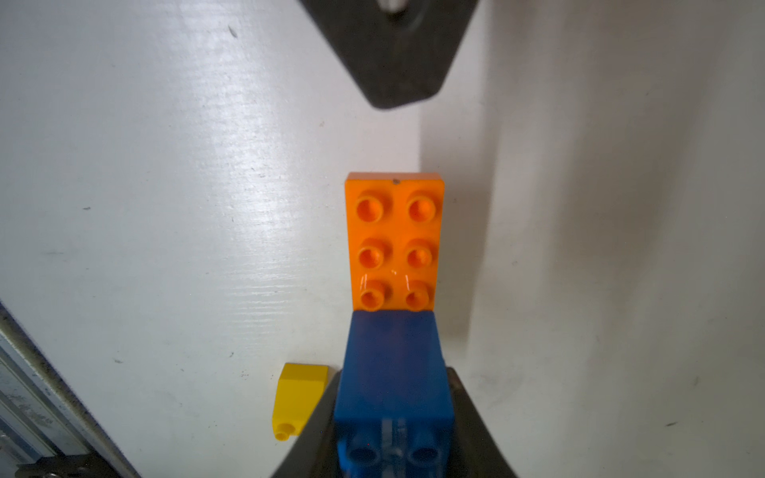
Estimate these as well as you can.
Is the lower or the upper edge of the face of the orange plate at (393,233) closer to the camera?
The upper edge.
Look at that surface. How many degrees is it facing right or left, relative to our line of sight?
4 deg right.
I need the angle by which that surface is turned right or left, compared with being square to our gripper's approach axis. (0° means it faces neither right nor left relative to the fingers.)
3 deg right.
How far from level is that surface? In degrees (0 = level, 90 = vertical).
3 deg.
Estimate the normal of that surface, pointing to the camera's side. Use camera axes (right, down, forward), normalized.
[0.03, 0.42, -0.91]
